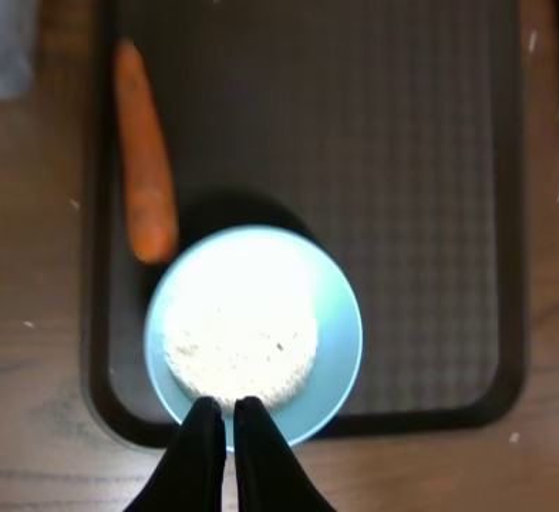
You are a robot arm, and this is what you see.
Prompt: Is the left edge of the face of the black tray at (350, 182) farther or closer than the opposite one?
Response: closer

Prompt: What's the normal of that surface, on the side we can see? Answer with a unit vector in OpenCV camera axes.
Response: x=0.31, y=-0.06, z=-0.95

